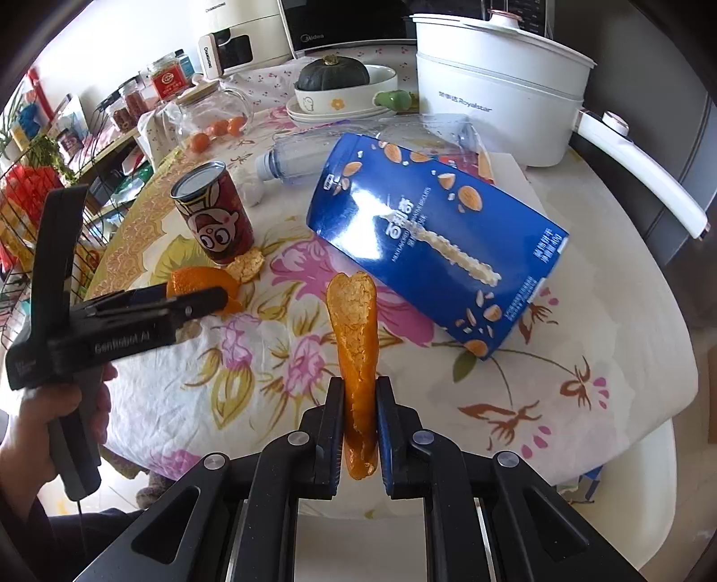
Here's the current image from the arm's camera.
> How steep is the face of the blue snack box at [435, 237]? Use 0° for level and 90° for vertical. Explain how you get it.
Normal (right, down, forward): (-0.64, 0.12, -0.76)
Up: (-0.12, -0.54, -0.83)
Result: 50°
